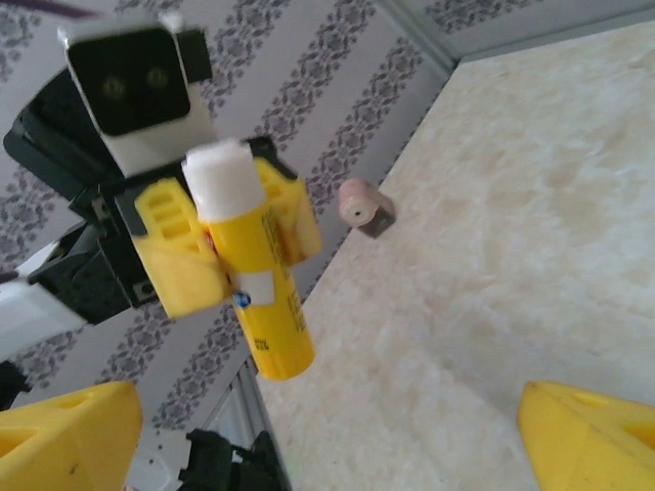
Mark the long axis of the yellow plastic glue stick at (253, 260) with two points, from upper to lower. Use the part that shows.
(213, 143) and (293, 376)

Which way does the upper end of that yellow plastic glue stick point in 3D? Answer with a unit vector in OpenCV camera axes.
x=-0.23, y=-0.90, z=-0.38

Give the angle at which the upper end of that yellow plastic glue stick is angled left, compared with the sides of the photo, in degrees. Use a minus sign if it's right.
19

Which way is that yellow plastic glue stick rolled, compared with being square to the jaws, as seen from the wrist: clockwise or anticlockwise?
Anticlockwise

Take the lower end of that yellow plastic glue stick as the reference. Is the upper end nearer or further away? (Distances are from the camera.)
Nearer

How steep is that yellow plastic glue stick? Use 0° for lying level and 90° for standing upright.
50 deg

